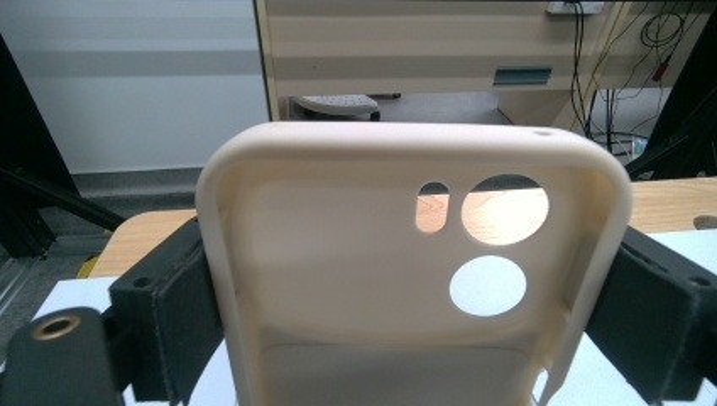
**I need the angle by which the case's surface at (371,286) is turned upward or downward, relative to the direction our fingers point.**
9 degrees downward

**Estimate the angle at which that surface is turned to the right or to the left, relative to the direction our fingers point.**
1 degree to the right

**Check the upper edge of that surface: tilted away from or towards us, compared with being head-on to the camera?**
towards us

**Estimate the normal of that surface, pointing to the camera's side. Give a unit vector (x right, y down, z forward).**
(0.02, 0.44, -0.90)

